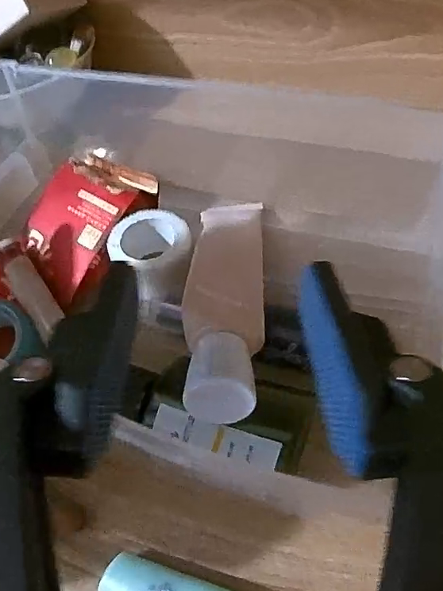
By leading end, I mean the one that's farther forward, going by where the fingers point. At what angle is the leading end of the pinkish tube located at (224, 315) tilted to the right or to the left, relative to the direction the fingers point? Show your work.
Ends: upper (228, 202); lower (220, 427)
Axis, lower to upper (right, down, forward): (0.02, -0.53, 0.85)
Fingers: (-0.01, -0.51, 0.86)
Result: To the right by 2 degrees.

